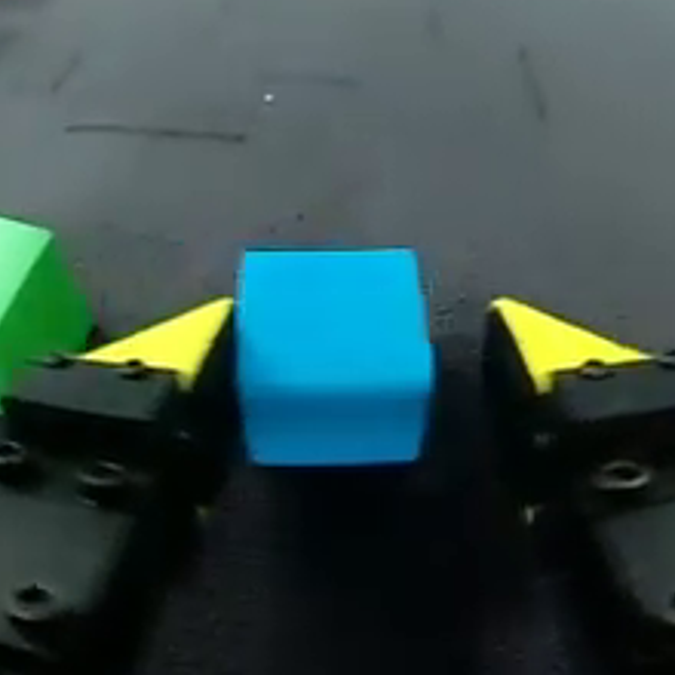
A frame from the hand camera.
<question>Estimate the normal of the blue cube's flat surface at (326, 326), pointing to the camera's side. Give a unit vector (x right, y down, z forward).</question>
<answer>[-0.02, -0.61, -0.79]</answer>
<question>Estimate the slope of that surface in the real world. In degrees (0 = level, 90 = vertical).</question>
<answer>4°</answer>
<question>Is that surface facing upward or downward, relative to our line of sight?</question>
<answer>upward</answer>
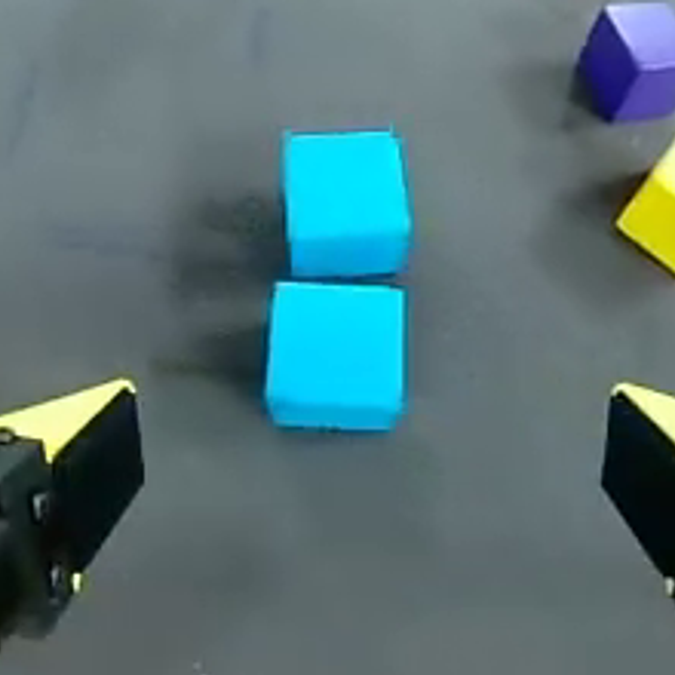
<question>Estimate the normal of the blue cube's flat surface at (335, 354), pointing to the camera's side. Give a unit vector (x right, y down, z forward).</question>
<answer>[0.01, -0.27, -0.96]</answer>
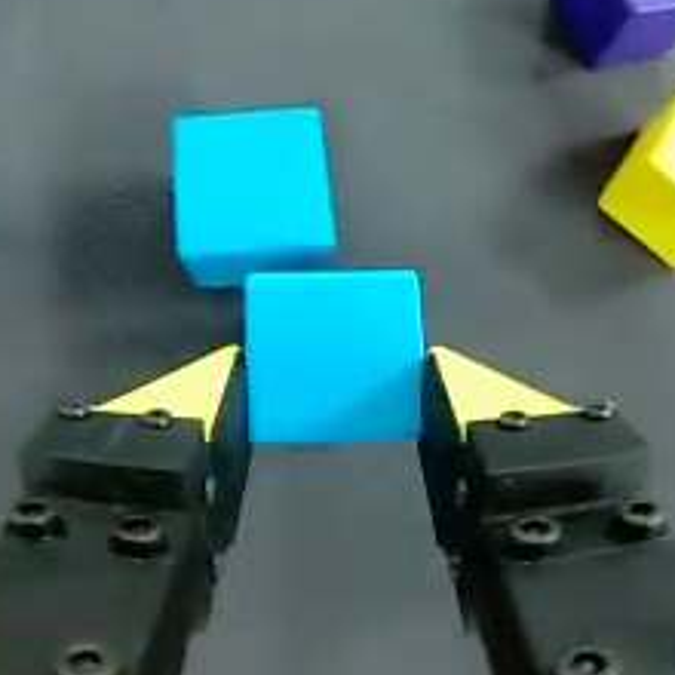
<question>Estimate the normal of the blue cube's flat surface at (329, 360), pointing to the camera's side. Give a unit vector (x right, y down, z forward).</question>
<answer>[0.09, -0.03, -1.00]</answer>
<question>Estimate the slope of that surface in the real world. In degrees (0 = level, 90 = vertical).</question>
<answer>5°</answer>
